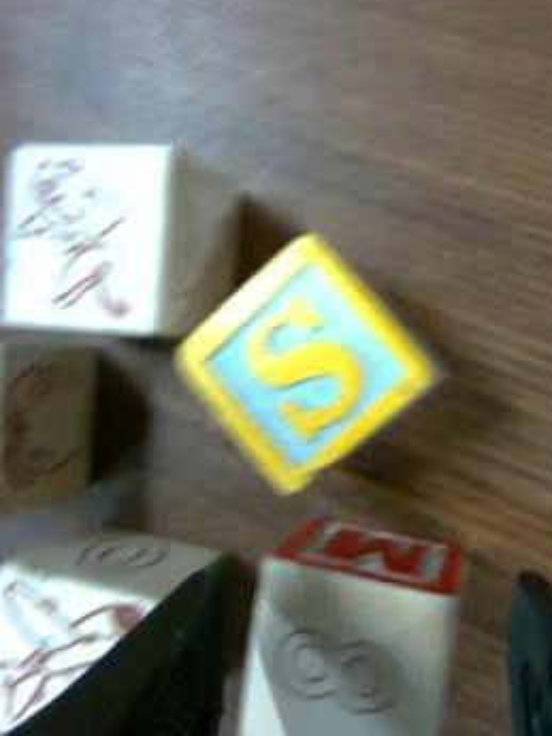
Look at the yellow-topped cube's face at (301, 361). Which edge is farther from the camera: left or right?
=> Left.
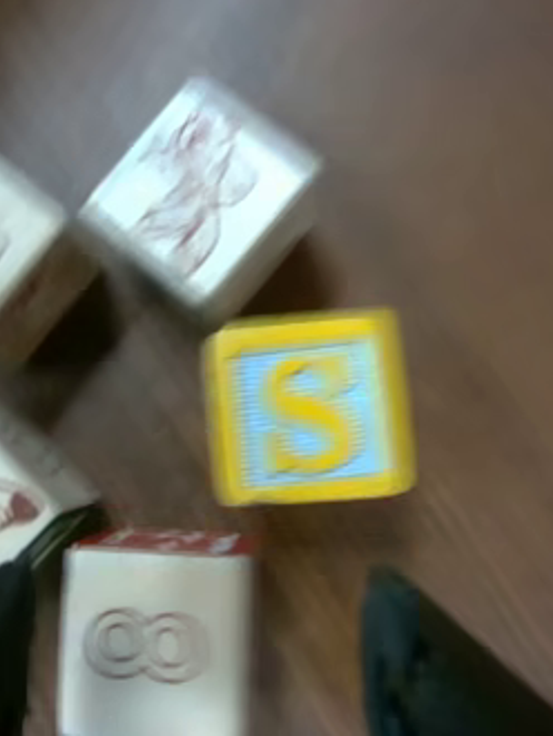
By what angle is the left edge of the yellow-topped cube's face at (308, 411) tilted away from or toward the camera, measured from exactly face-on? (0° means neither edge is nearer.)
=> 3 degrees toward.
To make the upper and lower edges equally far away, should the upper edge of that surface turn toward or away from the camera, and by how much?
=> Turn it 2 degrees toward the camera.
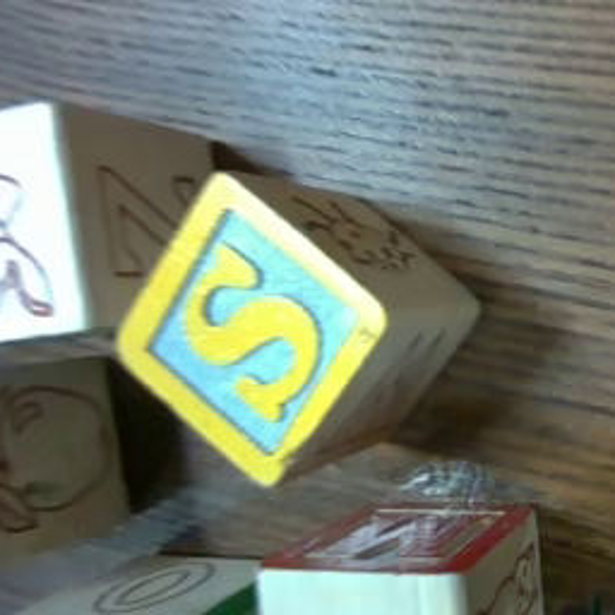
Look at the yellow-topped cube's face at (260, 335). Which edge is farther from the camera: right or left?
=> Left.
